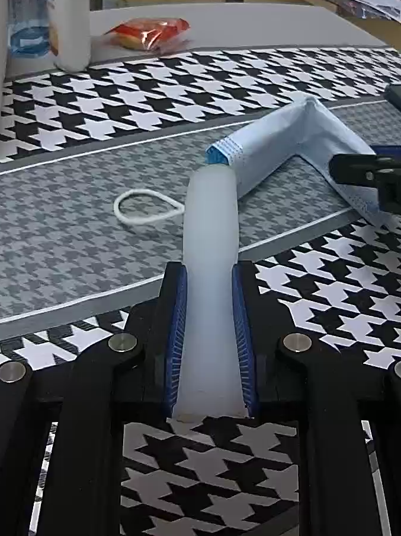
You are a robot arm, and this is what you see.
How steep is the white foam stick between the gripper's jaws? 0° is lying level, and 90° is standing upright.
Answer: 3 deg
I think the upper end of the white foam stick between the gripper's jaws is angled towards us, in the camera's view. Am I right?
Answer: No
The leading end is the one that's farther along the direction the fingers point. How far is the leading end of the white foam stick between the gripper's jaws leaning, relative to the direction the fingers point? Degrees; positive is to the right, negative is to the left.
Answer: 0
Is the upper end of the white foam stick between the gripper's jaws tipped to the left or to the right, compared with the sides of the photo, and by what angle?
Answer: 1 deg to the left
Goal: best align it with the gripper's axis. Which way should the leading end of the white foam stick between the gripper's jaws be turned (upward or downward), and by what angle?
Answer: Turn it 25 deg downward
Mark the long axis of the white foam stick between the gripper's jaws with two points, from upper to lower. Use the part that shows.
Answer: column 207, row 164 and column 210, row 420
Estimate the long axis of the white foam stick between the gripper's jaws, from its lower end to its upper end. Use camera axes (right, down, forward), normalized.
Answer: x=0.01, y=-0.81, z=0.58
